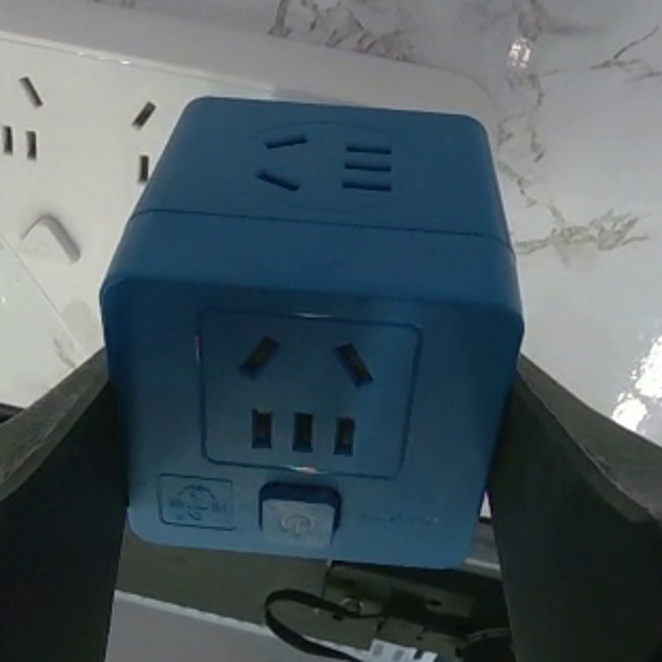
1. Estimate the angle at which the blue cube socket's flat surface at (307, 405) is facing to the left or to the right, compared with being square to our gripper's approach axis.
3 degrees left
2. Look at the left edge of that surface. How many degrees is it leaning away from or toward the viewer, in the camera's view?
5 degrees away
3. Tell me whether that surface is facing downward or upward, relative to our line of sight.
down
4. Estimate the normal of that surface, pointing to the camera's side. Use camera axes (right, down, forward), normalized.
(-0.04, 0.61, -0.79)
